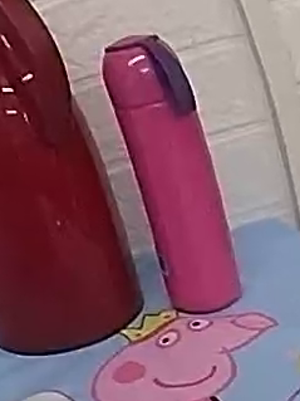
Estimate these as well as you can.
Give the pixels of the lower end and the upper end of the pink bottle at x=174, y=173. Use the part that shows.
x=207, y=313 and x=128, y=37
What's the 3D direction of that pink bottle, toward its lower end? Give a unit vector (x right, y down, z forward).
(0.24, 0.92, 0.30)
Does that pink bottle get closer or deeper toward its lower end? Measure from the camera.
deeper
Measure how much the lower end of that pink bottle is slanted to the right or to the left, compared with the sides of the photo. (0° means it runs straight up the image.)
16 deg right
